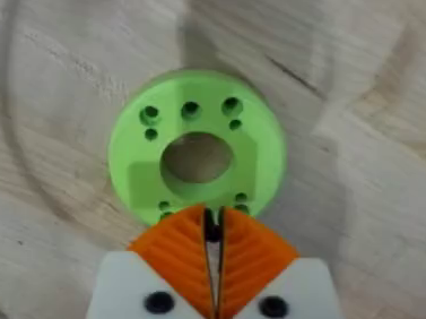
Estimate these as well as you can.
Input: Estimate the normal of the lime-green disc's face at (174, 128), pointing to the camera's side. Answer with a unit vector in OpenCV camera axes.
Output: (0.05, 0.43, -0.90)
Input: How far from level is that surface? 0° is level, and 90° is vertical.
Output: 0 degrees
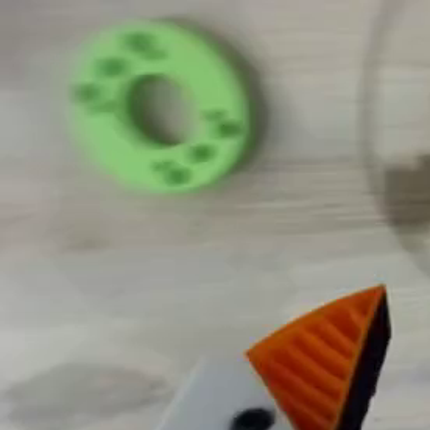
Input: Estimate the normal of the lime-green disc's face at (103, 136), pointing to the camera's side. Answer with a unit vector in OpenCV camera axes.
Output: (-0.38, 0.23, -0.90)
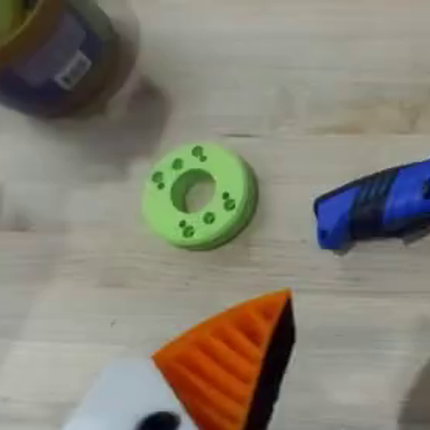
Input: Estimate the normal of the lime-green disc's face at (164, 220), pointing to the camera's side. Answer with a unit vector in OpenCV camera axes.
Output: (-0.44, -0.33, -0.84)
